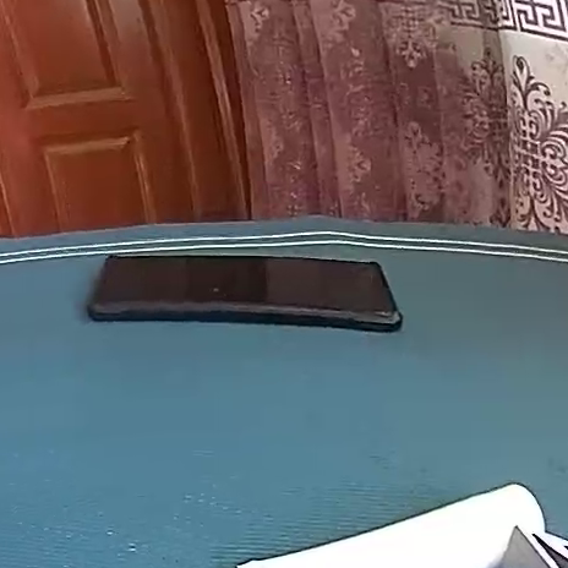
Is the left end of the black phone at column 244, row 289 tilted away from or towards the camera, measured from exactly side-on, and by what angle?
Away from the camera by 3°
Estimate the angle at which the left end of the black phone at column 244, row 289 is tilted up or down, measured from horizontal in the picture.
Up by 3°
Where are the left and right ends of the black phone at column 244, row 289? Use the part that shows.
column 86, row 287 and column 400, row 301
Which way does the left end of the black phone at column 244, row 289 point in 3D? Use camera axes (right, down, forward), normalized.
[-1.00, 0.00, 0.00]
